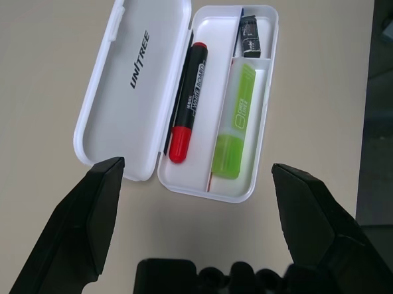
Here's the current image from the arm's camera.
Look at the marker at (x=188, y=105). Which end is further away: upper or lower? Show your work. Ends: lower (x=174, y=163); upper (x=202, y=43)
Axis, upper to lower (right, down, forward): [-0.20, 0.95, -0.25]
Result: upper
